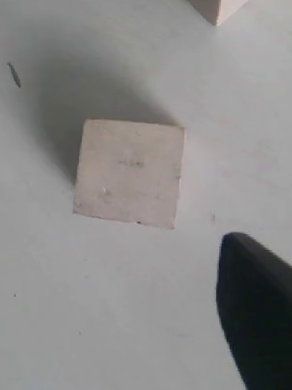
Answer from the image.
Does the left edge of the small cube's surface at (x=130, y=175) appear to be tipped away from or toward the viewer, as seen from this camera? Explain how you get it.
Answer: Normal (right, down, forward): [-0.11, 0.00, -0.99]
Result: Away
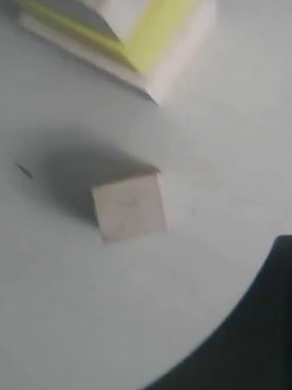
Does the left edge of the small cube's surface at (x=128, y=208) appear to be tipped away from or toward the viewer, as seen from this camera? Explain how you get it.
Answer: Normal (right, down, forward): [-0.13, 0.03, -0.99]
Result: Away
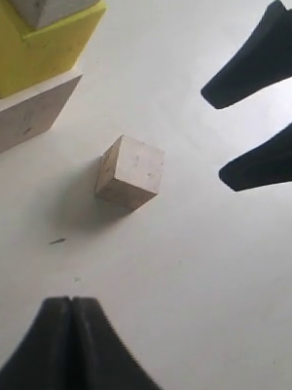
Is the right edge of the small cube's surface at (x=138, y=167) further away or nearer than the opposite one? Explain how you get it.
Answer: Normal (right, down, forward): [0.45, -0.34, -0.82]
Result: Further away
